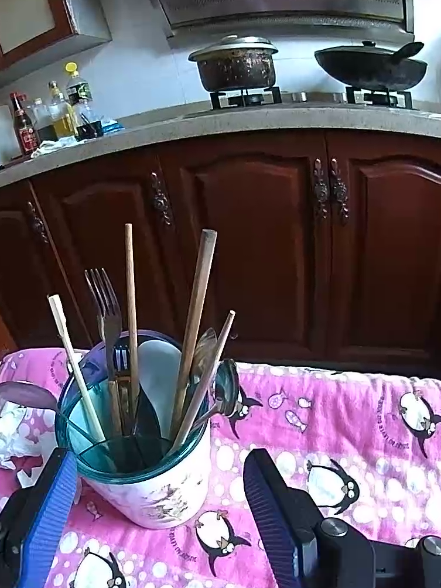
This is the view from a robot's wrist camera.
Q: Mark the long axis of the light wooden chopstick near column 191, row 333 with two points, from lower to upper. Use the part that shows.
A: column 171, row 438 and column 209, row 229
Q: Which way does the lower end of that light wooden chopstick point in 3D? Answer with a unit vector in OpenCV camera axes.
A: (-0.19, 0.92, 0.35)
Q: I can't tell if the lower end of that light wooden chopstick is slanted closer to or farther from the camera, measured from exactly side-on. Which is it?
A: farther
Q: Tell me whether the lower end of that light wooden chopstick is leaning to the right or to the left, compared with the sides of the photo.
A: left
